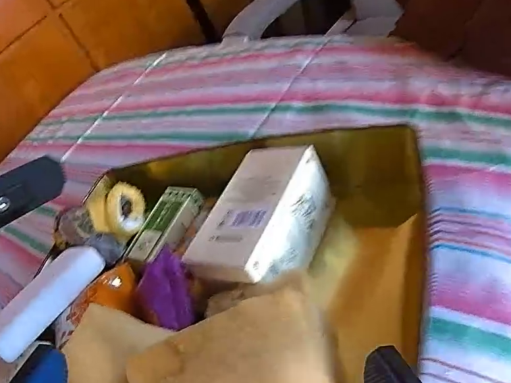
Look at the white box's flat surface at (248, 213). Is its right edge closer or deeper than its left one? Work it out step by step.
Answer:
Normal (right, down, forward): (-0.44, -0.70, -0.57)
Result: closer
